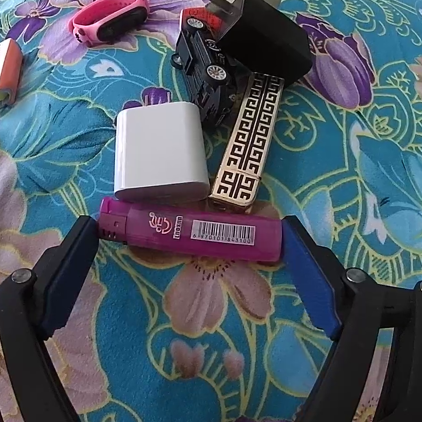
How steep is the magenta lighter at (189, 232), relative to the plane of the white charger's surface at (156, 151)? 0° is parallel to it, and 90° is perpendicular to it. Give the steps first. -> Ends: left (98, 217); right (282, 241)
Axis, right to left (right, down, forward): (-0.99, -0.11, 0.01)
Other normal: (-0.01, -0.24, -0.97)
Result: 2°
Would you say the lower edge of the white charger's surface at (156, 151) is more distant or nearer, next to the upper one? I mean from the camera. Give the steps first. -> Normal (right, down, forward): (-0.01, -0.24, -0.97)
Result: nearer
